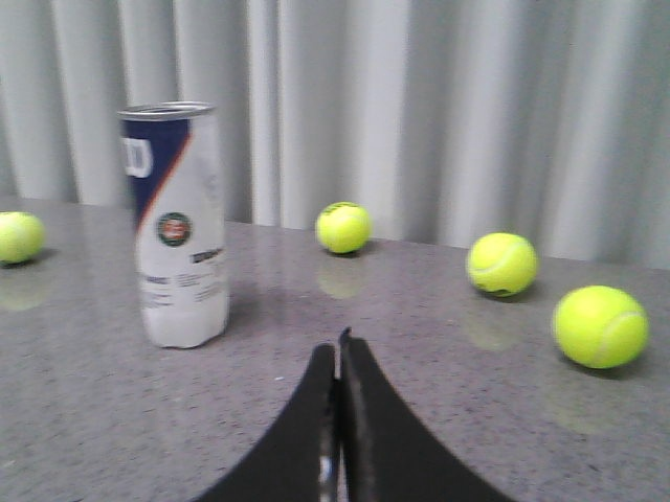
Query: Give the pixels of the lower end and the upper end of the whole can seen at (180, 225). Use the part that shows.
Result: (190, 346) and (169, 101)
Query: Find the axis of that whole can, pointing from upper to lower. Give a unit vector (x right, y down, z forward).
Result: (-0.03, 0.92, 0.39)
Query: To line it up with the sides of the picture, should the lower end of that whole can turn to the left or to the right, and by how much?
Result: turn it 5 degrees to the left
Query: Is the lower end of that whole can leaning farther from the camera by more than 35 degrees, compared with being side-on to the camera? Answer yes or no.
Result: no
